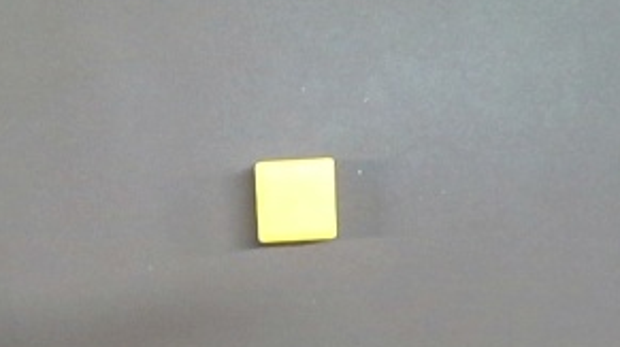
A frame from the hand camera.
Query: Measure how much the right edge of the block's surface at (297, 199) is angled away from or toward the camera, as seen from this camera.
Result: toward the camera by 2 deg
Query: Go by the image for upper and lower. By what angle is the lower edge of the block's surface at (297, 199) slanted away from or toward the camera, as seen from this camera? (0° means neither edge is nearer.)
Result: toward the camera by 1 deg
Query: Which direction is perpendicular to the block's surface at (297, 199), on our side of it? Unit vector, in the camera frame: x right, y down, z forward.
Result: (-0.01, -0.05, -1.00)
